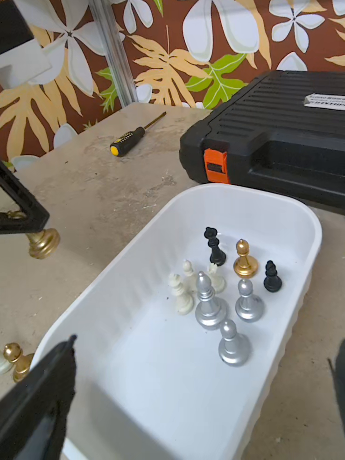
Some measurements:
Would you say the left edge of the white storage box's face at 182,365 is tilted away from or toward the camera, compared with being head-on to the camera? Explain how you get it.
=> Normal (right, down, forward): (-0.26, -0.73, -0.63)
Result: Away.
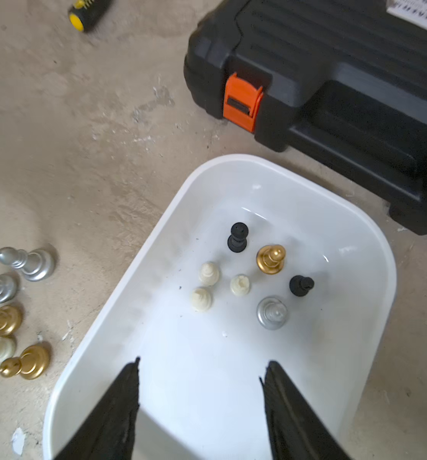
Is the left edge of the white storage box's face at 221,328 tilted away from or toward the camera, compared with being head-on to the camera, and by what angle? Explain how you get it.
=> Normal (right, down, forward): (0.00, -0.30, -0.95)
Result: 2° toward.
